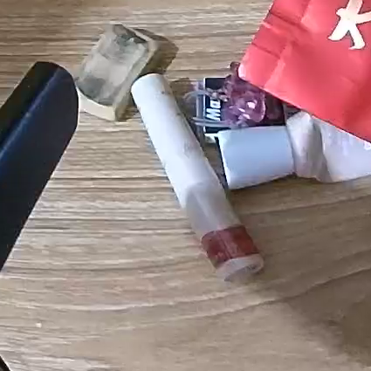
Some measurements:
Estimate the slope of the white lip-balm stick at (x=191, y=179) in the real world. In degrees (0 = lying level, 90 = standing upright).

0°.

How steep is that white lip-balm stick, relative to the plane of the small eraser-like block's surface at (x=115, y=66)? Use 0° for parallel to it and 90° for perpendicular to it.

2°.

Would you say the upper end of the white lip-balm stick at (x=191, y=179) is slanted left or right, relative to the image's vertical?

Left.

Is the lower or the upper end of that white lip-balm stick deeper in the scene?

Upper.

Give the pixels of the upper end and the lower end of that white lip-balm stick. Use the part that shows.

(x=143, y=76) and (x=245, y=277)

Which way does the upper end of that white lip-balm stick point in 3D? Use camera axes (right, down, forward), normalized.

[-0.38, -0.83, 0.41]

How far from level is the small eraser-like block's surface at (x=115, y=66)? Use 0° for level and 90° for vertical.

1°.

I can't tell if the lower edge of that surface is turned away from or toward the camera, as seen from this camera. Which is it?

Toward.

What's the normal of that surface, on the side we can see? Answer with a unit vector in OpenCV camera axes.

[-0.05, -0.39, -0.92]

